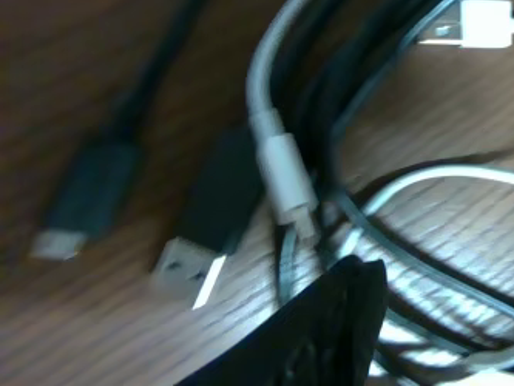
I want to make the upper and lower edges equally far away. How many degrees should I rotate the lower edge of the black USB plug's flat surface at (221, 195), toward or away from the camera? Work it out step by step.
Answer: Normal (right, down, forward): (-0.05, 0.11, -0.99)
Result: turn it toward the camera by 6 degrees
